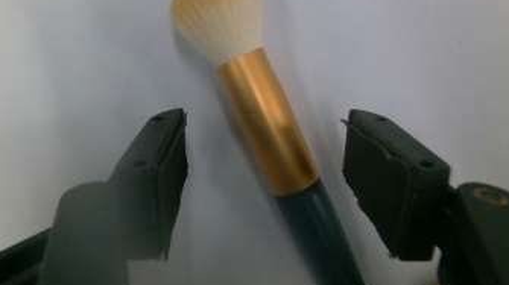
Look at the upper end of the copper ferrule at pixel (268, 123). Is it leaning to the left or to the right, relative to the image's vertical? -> left
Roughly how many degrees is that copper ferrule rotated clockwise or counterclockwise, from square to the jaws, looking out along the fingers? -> CCW by 27 degrees
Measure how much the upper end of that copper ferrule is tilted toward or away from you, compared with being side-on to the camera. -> toward by 12 degrees
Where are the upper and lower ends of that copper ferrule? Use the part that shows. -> (237, 58) and (301, 190)
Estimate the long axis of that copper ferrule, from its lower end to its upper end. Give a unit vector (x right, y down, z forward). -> x=-0.43, y=-0.87, z=-0.23
